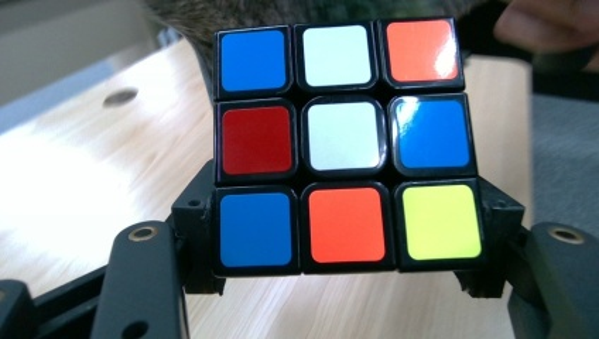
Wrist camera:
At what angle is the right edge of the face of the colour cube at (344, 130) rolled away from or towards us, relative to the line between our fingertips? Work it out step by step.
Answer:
Normal (right, down, forward): x=-0.07, y=-0.14, z=-0.99
Line between the fingertips: x=1.00, y=0.00, z=0.00
Result: Towards by 4°.
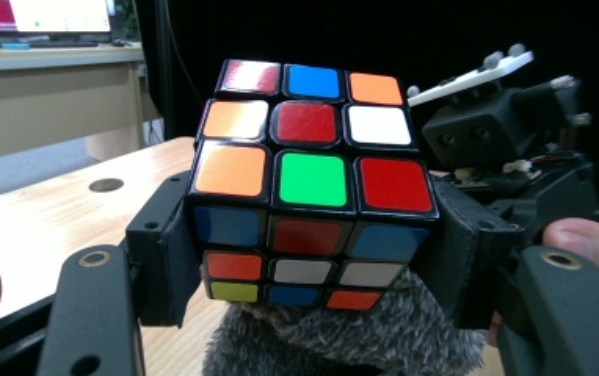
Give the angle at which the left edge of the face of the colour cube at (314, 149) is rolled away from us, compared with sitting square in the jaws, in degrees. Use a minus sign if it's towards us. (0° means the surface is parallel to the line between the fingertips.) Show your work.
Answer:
Normal (right, down, forward): x=0.14, y=-0.58, z=-0.80
Line between the fingertips: x=1.00, y=0.00, z=0.10
Result: -3
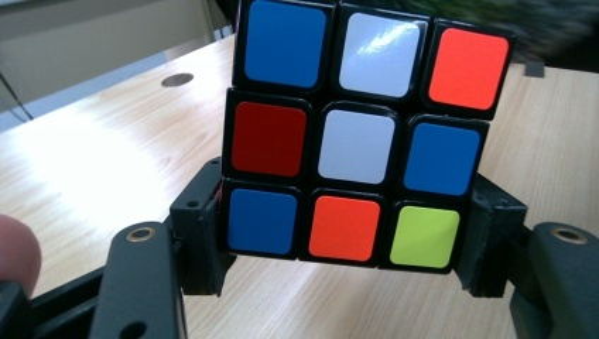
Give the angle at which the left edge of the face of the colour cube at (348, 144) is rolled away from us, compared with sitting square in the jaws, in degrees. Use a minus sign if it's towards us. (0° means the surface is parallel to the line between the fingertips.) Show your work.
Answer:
Normal (right, down, forward): x=-0.02, y=0.24, z=-0.97
Line between the fingertips: x=1.00, y=0.00, z=0.00
Result: 1
